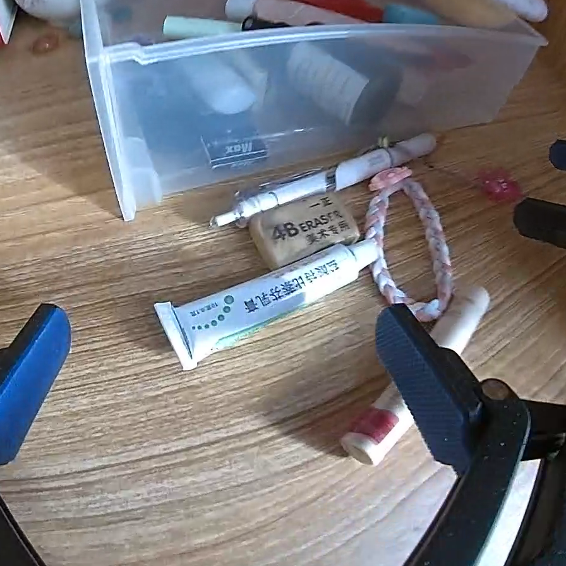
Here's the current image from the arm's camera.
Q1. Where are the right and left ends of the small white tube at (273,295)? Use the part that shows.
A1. (376,243) and (168,342)

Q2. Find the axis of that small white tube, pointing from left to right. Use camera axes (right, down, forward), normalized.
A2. (0.86, -0.41, 0.30)

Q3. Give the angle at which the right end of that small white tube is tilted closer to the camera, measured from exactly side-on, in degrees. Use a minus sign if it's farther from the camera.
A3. -17

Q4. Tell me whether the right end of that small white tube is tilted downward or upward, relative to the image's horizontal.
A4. Up

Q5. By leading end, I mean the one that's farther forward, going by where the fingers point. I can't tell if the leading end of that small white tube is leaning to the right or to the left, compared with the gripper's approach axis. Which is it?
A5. Right

